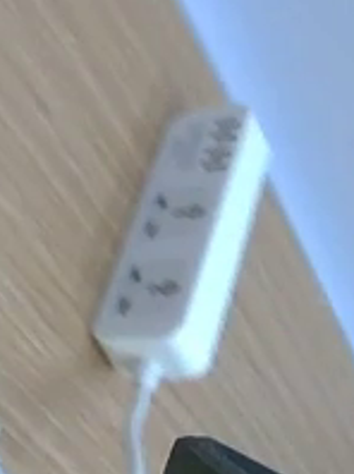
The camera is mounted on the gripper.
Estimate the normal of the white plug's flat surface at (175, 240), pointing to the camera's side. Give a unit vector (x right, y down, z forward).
[-0.34, -0.66, -0.67]

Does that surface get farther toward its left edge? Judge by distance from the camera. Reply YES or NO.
YES

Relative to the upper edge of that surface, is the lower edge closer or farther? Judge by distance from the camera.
Closer.

